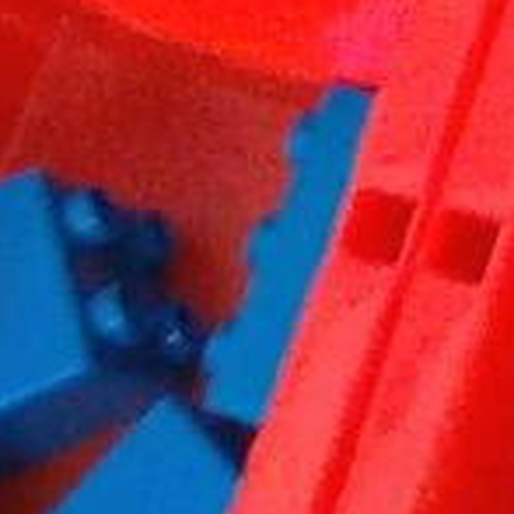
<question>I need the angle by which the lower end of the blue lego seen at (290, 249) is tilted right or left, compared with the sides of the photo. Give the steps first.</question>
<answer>Ends: lower (223, 417); upper (354, 87)
Result: left by 22 deg</answer>
